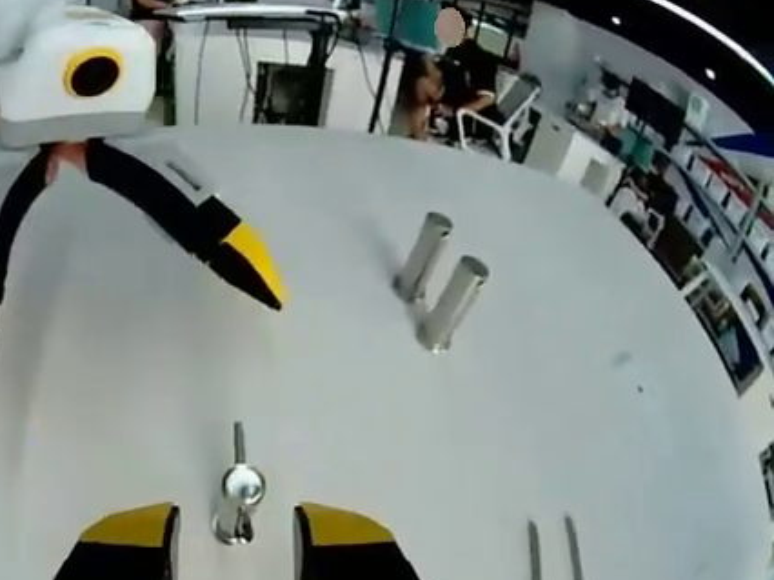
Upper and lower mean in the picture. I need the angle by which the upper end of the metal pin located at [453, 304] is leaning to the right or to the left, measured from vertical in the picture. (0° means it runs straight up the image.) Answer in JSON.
{"direction": "right", "degrees": 31}

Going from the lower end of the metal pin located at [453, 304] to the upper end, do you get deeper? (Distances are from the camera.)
no

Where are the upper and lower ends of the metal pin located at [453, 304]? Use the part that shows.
[478, 260] and [426, 347]

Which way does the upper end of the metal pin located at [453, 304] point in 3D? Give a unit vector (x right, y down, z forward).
[0.35, -0.73, -0.59]

